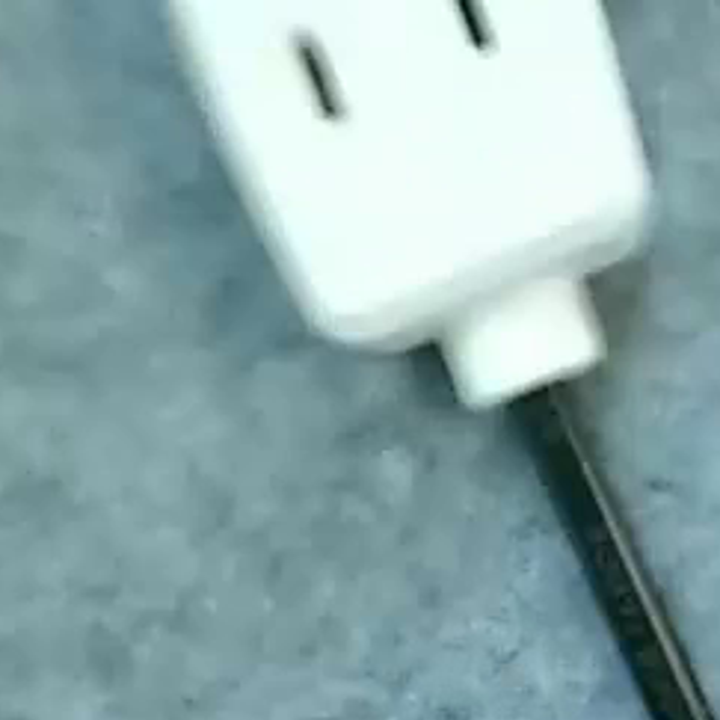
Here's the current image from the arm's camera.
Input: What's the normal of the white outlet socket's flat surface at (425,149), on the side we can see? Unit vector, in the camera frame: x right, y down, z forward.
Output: (-0.18, -0.09, -0.98)
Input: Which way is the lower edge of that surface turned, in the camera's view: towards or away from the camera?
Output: towards
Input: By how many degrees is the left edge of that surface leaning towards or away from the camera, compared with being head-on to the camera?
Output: away by 7°
